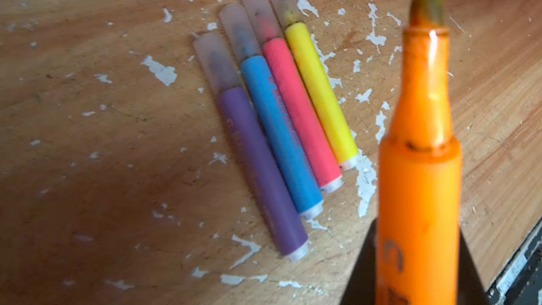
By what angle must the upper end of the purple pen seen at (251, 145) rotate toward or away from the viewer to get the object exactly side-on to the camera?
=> Turn it 7 deg toward the viewer
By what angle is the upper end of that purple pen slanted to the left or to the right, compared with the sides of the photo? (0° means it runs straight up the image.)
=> 22 deg left
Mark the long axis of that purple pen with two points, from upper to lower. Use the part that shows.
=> (206, 33) and (298, 260)
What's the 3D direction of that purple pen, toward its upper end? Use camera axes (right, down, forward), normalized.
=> (-0.42, -0.91, 0.07)
